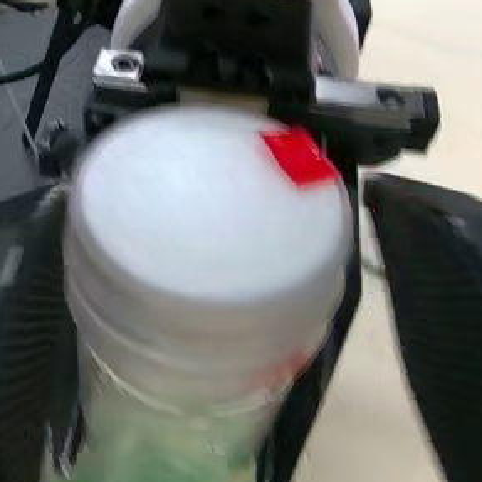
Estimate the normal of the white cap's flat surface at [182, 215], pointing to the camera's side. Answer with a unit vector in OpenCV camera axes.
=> x=0.15, y=-0.64, z=-0.75
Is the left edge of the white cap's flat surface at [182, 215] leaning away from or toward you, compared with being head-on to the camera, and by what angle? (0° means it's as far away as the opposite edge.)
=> Toward me by 7 deg.
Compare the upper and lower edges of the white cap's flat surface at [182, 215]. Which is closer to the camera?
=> The lower edge.
